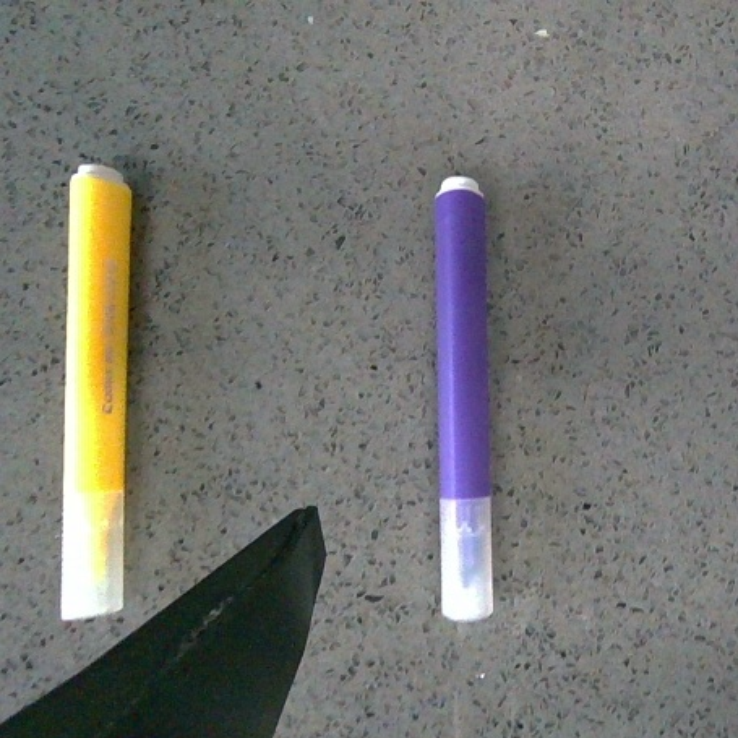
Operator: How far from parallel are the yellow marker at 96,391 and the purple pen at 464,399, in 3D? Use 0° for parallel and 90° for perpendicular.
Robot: 2 degrees
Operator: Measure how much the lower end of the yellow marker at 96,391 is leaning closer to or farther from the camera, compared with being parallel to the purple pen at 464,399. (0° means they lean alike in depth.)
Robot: 1 degree farther from the camera
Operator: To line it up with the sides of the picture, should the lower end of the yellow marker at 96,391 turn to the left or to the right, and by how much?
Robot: turn it 1 degree to the right
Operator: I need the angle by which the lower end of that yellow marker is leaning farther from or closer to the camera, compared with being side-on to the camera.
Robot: 5 degrees closer to the camera
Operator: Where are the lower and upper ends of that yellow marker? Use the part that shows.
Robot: 94,616 and 99,165
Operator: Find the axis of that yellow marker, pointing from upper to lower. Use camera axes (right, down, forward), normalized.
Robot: x=0.01, y=0.99, z=-0.11
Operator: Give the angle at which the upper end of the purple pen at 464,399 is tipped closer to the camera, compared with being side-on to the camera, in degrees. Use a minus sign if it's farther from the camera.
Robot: -6
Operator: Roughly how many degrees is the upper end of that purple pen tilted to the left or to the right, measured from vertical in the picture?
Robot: 2 degrees to the left
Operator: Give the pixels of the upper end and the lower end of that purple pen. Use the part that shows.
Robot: 458,177 and 470,620
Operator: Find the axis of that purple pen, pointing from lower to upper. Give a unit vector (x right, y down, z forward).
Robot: x=-0.01, y=-0.99, z=0.14
